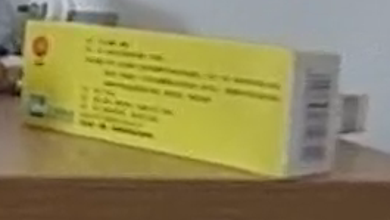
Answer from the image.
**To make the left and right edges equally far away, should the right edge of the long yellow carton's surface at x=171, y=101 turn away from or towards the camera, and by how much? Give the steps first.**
Normal (right, down, forward): x=-0.62, y=0.03, z=-0.78
Result: Turn it away from the camera by 40 degrees

